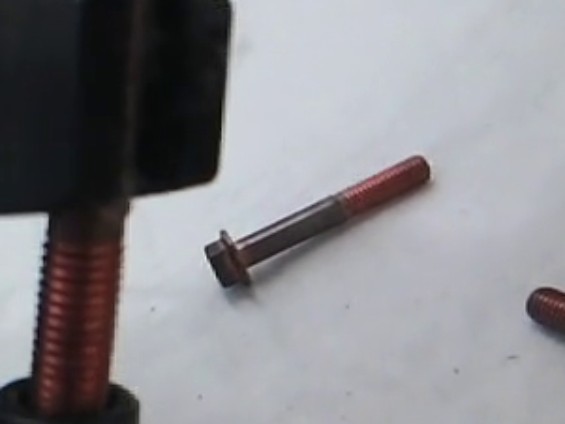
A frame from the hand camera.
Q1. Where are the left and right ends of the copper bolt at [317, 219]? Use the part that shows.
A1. [212, 268] and [429, 165]

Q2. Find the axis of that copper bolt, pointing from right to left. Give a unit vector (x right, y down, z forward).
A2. (-0.89, 0.43, -0.14)

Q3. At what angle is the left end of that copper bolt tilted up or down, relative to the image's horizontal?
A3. 25 degrees down

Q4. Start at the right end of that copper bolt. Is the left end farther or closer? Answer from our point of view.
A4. Closer

